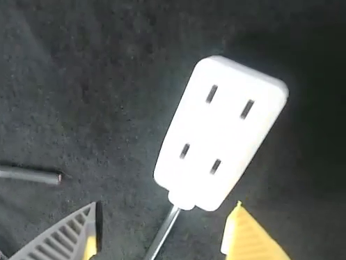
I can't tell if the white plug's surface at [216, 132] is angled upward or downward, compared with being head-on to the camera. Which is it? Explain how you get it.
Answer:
Normal (right, down, forward): x=-0.34, y=0.24, z=-0.91
Result: down
